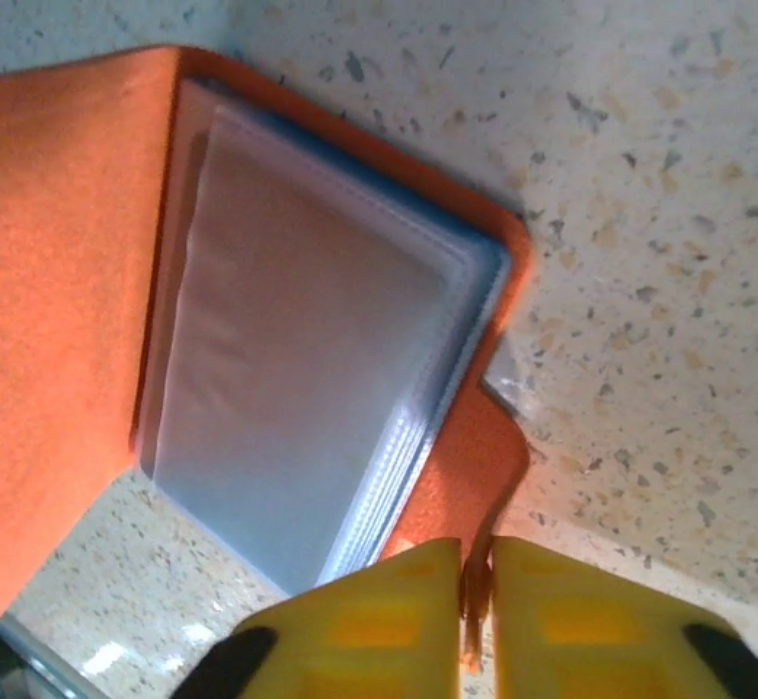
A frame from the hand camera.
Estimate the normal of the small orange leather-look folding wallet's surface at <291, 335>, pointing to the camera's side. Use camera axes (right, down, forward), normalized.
(-0.57, 0.27, -0.78)
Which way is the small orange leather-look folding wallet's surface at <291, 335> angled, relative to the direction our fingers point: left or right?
Left.
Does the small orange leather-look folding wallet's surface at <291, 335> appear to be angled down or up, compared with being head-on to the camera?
Down.
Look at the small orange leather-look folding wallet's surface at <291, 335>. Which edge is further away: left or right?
Left.
